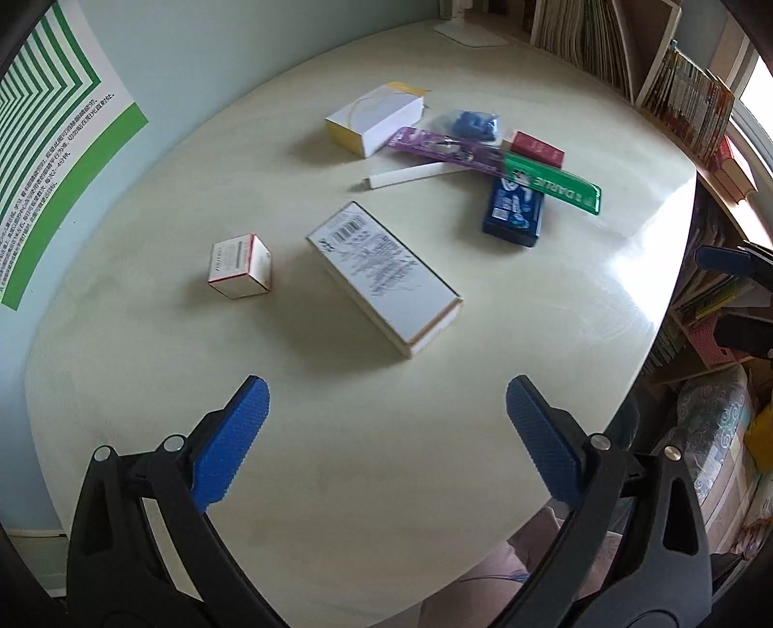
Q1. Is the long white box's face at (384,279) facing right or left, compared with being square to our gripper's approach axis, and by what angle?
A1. 7 degrees left

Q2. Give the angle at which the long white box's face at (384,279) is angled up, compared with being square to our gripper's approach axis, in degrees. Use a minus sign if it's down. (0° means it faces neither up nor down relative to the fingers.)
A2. 35

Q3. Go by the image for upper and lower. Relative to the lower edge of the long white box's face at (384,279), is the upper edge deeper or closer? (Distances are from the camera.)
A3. deeper

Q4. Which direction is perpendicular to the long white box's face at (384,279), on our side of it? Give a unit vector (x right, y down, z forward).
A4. x=-0.09, y=-0.30, z=-0.95

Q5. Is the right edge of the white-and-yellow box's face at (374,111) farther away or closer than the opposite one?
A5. closer

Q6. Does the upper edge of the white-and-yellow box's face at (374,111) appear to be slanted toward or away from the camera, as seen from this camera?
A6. away

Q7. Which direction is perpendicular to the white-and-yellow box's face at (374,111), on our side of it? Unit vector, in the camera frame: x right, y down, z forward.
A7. x=-0.08, y=-0.29, z=-0.95

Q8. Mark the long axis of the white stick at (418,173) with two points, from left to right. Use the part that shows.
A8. (367,183) and (469,164)

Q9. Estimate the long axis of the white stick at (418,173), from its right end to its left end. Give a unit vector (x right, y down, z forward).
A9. x=-0.97, y=0.24, z=0.01

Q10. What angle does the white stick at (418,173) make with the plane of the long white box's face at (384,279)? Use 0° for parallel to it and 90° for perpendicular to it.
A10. 1 degree

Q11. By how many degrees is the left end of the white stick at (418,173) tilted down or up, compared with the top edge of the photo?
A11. 10 degrees down

